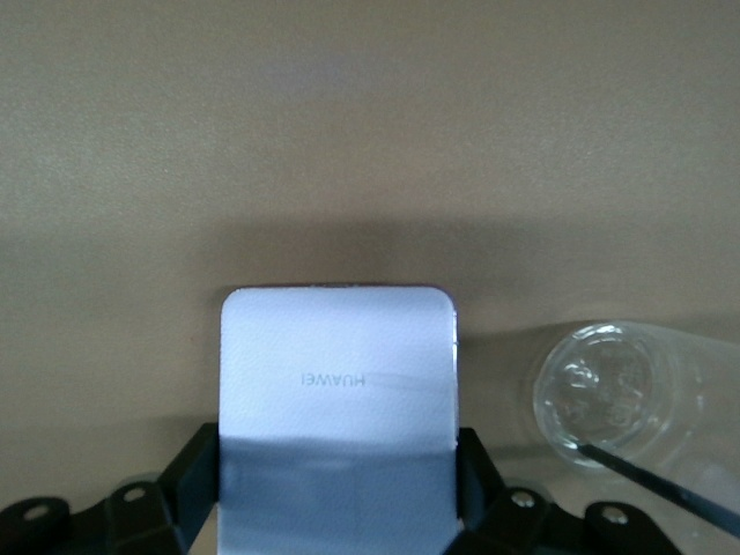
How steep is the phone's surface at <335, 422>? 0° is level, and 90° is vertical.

18 degrees

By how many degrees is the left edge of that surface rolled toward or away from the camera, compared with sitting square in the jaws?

away from the camera by 4 degrees

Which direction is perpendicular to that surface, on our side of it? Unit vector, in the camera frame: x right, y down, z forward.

(-0.06, -0.11, -0.99)

